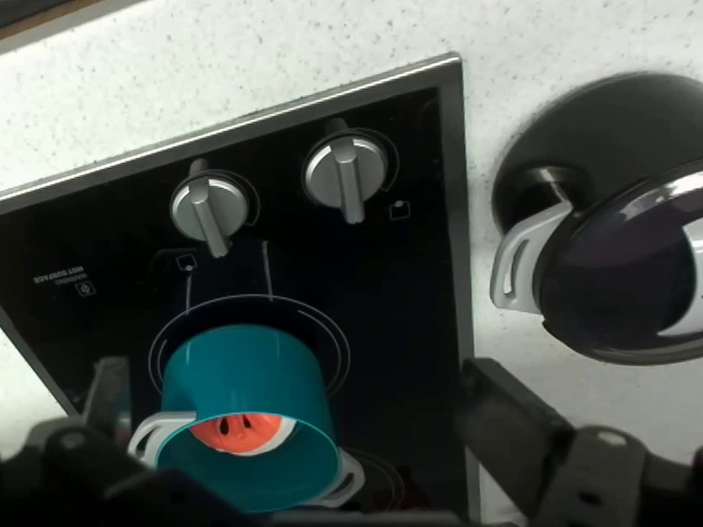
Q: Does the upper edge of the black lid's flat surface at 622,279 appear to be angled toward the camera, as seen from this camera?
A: yes
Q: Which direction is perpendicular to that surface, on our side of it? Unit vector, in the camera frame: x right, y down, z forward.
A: x=0.02, y=0.61, z=-0.79
